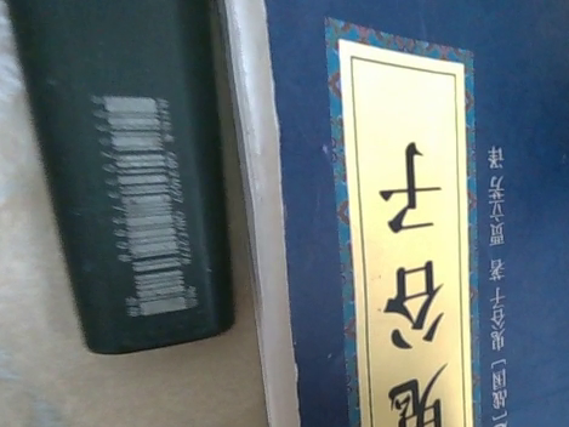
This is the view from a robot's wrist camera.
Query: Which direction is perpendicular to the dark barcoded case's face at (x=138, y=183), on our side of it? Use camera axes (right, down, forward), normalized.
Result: [0.15, 0.05, -0.99]
